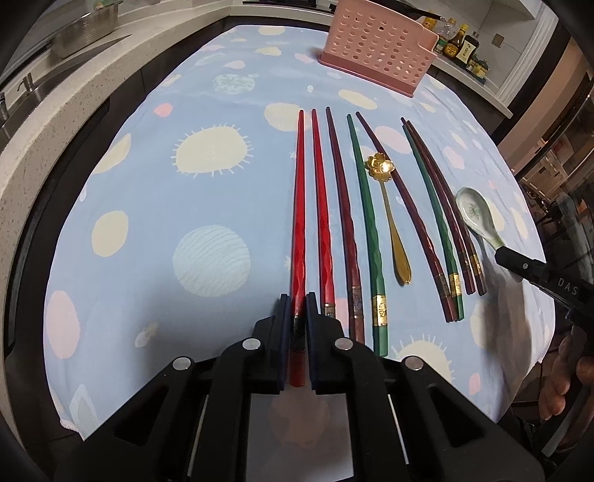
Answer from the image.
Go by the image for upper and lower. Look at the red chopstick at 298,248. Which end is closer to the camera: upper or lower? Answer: Lower.
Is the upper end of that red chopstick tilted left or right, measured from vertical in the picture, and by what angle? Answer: 1 deg right.
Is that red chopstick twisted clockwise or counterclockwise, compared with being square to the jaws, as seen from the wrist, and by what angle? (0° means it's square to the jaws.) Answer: 1 deg clockwise.
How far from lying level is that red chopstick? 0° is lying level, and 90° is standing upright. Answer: 2 deg.
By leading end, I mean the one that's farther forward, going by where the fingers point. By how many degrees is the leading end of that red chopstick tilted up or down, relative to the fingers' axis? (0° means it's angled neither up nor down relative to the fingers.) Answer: 47 deg up.
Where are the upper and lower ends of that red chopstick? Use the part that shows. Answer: 300,109 and 297,386
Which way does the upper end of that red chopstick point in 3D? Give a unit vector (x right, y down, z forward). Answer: [0.01, -0.89, 0.46]
